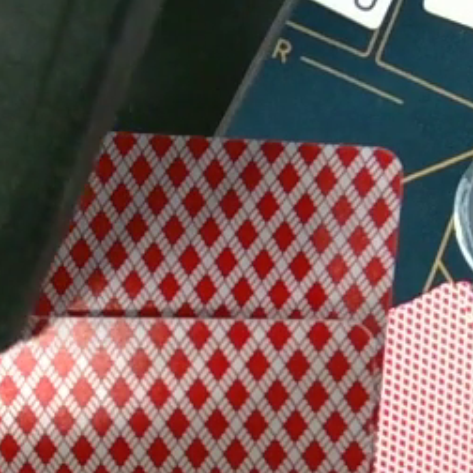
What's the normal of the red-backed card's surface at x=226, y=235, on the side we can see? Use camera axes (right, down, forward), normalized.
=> [0.16, -0.17, -0.97]
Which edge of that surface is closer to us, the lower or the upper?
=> the lower edge
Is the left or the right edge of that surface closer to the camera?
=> the left edge
